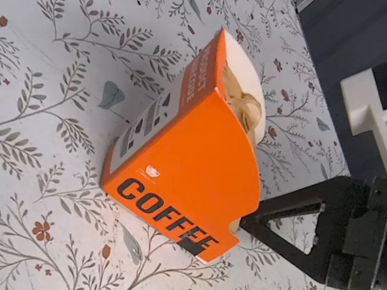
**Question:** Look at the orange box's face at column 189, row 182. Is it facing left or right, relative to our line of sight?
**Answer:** left

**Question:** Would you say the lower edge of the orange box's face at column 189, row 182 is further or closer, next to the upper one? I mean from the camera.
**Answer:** further

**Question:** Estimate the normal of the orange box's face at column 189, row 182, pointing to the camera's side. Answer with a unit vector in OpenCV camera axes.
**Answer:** x=-0.15, y=0.67, z=-0.73

